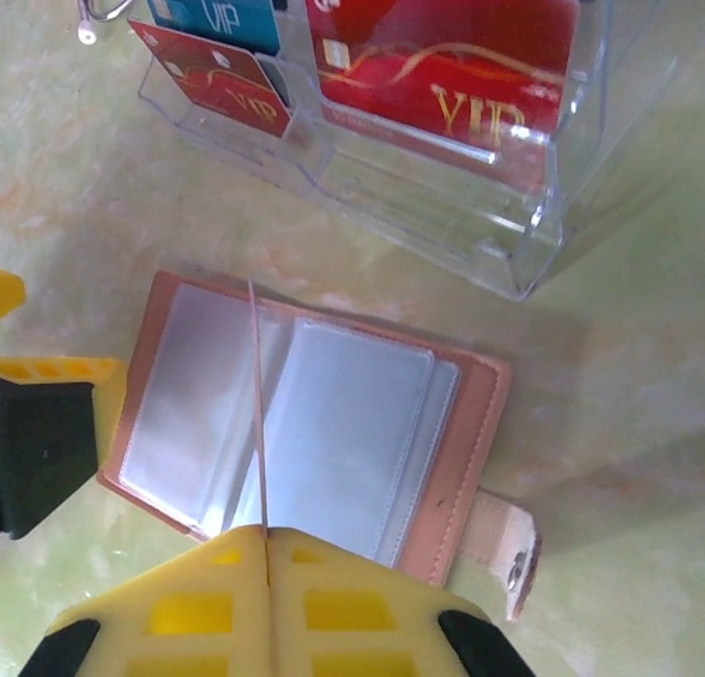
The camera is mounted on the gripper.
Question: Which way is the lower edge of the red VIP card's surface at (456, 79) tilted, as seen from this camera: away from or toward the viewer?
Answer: away

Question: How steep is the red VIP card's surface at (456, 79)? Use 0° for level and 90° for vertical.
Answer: 60 degrees

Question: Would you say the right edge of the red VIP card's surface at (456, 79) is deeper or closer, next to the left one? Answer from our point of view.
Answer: closer

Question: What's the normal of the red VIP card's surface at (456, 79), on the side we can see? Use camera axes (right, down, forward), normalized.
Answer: (-0.60, 0.68, -0.41)

